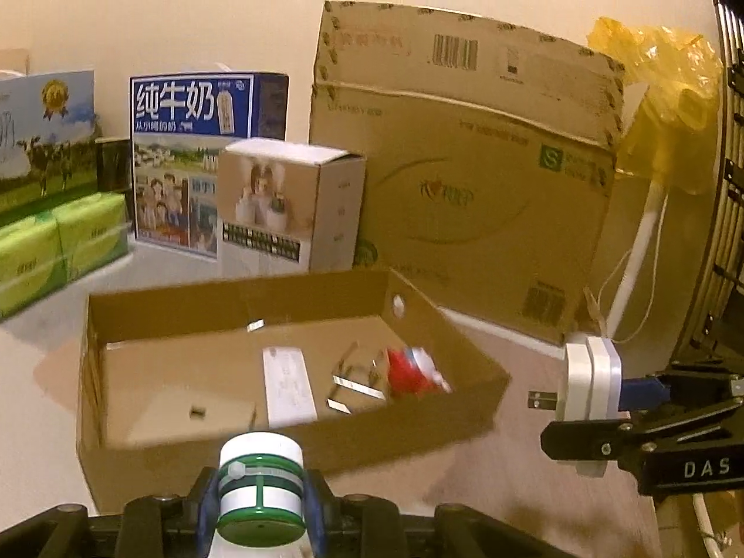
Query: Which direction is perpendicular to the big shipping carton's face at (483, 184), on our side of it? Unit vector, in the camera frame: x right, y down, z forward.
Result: [-0.26, 0.32, -0.91]
